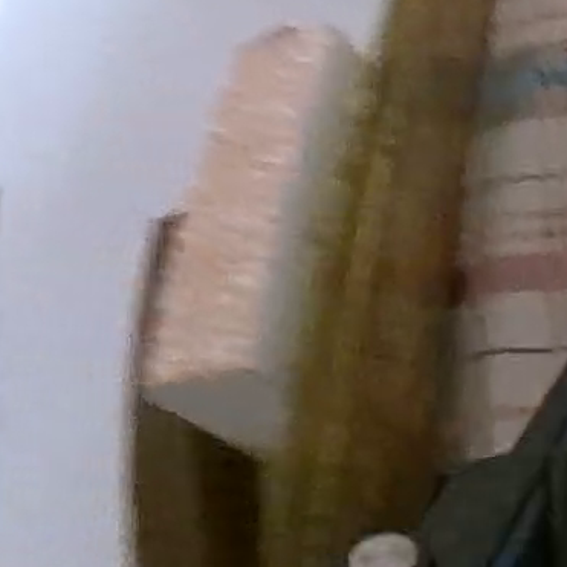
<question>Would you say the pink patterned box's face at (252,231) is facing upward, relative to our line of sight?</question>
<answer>yep</answer>
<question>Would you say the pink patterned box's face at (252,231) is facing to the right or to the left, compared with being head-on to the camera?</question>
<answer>to the left</answer>
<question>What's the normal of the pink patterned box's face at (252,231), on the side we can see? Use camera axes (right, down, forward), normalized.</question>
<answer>[-0.50, -0.51, -0.70]</answer>
